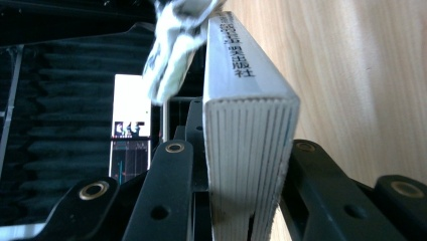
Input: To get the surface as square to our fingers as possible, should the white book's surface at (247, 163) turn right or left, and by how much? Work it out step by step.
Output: Normal (right, down, forward): x=-0.02, y=0.49, z=-0.87
Fingers: x=0.00, y=-0.30, z=0.95
Result: Turn it right by 1 degree.
